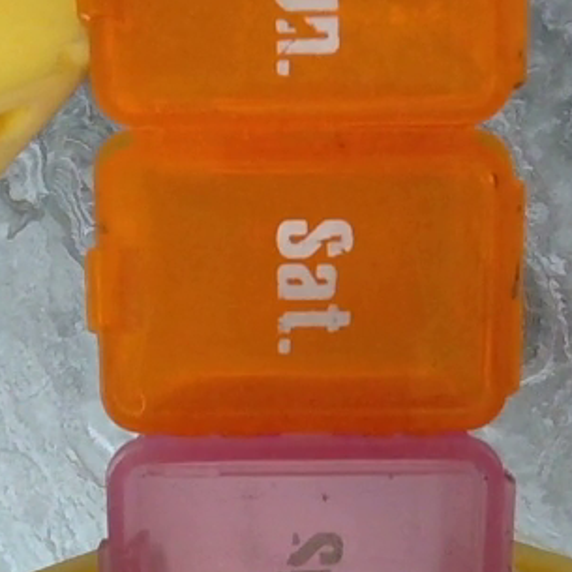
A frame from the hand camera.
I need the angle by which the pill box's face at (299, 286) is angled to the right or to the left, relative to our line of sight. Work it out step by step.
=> Normal (right, down, forward): x=-0.06, y=0.04, z=-1.00
Result: left by 2 degrees
